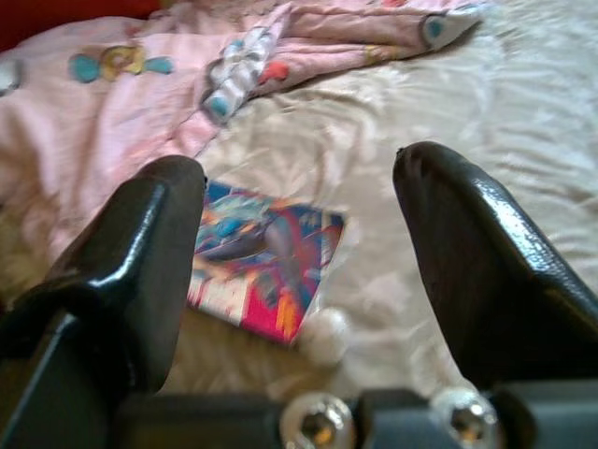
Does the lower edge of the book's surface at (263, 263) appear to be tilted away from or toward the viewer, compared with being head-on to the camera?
toward the viewer

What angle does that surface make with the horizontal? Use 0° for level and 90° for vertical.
4 degrees

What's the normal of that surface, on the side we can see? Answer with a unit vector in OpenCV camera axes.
[-0.07, -0.60, -0.79]

